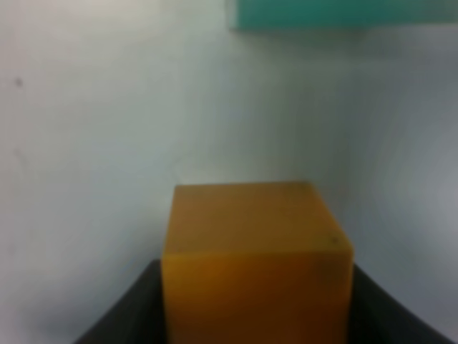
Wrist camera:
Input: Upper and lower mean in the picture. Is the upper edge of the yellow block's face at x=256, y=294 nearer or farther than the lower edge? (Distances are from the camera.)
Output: Nearer
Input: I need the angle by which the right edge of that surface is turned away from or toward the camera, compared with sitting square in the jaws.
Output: Away from the camera by 2 degrees
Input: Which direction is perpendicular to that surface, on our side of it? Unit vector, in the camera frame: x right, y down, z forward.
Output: x=0.06, y=0.28, z=-0.96
